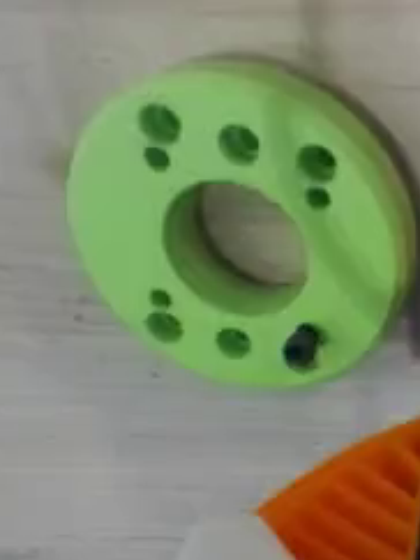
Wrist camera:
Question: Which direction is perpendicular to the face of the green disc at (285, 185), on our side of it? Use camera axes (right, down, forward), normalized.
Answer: x=-0.39, y=0.41, z=-0.82

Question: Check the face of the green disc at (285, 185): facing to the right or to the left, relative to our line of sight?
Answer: Left.

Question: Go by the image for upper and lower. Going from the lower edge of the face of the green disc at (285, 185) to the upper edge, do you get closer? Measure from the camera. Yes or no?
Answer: Yes.

